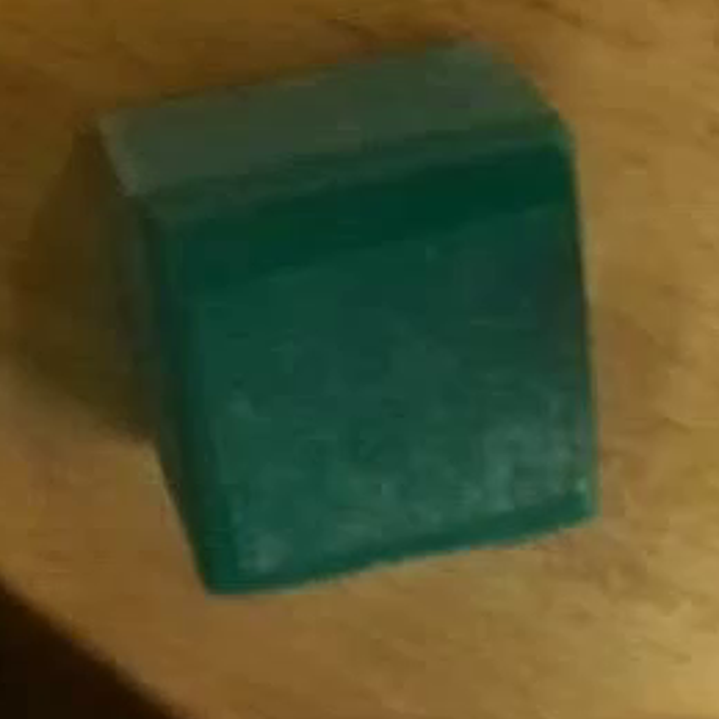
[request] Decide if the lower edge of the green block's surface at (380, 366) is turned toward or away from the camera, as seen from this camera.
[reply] away from the camera
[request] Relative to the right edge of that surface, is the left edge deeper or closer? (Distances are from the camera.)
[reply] closer
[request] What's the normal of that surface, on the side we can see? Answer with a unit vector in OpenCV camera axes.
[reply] x=0.25, y=0.42, z=-0.87
